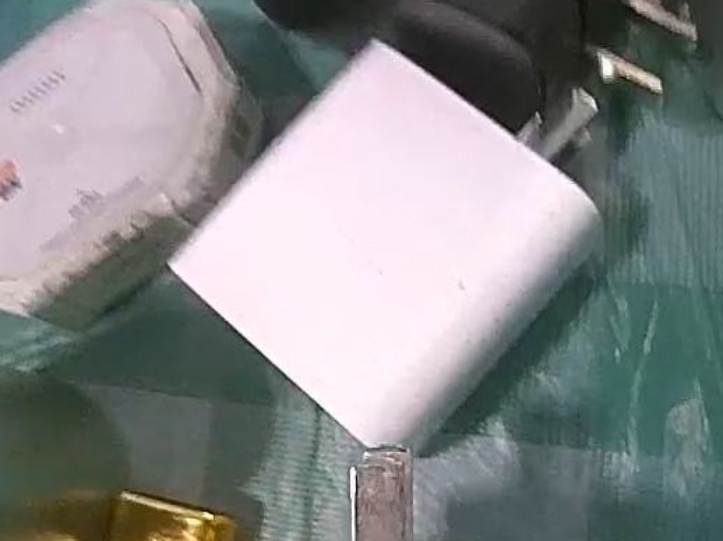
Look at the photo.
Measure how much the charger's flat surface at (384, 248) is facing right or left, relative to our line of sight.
left by 10°
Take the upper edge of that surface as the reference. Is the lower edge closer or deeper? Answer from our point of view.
closer
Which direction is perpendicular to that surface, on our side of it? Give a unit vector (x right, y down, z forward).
[-0.20, -0.25, -0.95]
